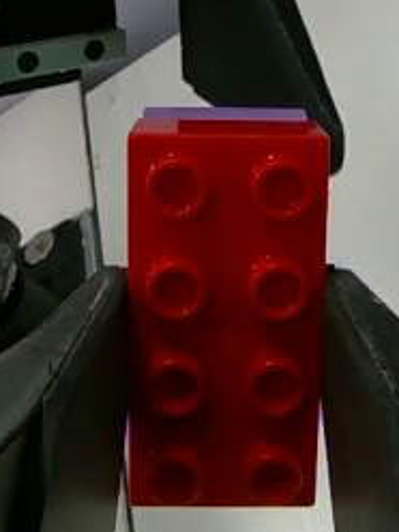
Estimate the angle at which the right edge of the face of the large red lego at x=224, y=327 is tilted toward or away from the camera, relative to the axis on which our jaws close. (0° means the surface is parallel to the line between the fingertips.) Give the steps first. Normal (right, down, forward): (-0.01, 0.26, -0.97)
Line between the fingertips: (1.00, 0.00, -0.05)
Result: 2° away
